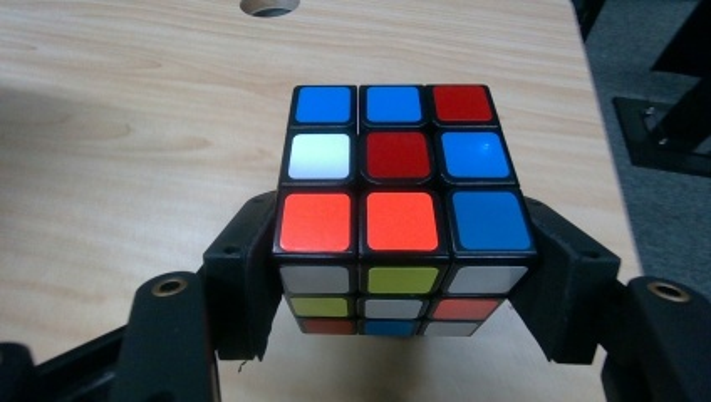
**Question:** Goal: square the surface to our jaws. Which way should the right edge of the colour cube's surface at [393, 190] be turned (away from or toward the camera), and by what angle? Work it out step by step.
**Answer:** Normal (right, down, forward): x=0.00, y=-0.53, z=-0.85
Line between the fingertips: x=1.00, y=0.01, z=0.01
Result: turn it away from the camera by 1°

